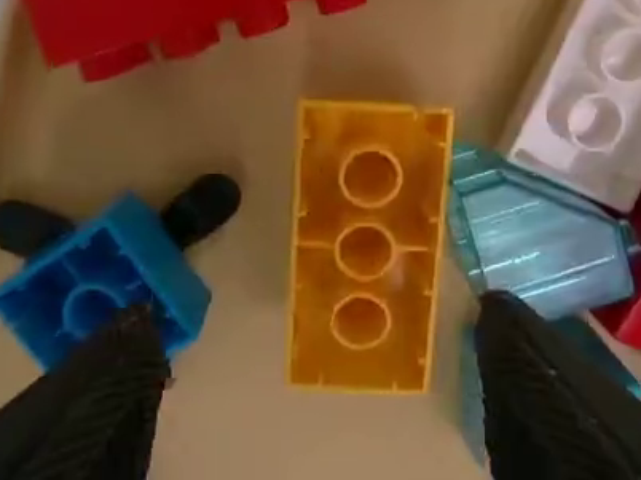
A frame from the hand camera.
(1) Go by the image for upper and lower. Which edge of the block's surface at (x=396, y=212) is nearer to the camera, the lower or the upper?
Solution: The upper edge
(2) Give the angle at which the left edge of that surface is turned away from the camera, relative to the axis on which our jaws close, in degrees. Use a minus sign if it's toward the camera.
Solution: 4
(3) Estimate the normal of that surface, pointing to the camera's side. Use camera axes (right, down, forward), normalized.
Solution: x=-0.07, y=0.35, z=-0.93
